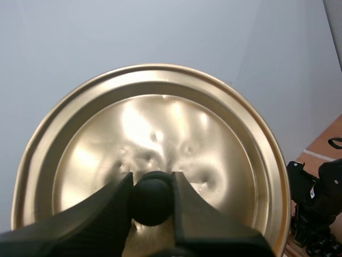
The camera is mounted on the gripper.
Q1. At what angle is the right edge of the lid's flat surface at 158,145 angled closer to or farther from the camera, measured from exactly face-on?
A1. 3 degrees closer

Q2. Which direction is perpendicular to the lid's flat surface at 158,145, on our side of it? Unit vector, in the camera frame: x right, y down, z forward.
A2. x=0.00, y=-0.12, z=-0.99

